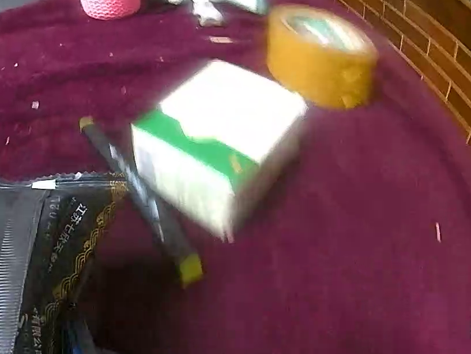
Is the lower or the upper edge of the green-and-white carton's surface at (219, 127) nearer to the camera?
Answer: lower
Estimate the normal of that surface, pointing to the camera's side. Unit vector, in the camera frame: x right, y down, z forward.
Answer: [0.14, -0.67, -0.73]
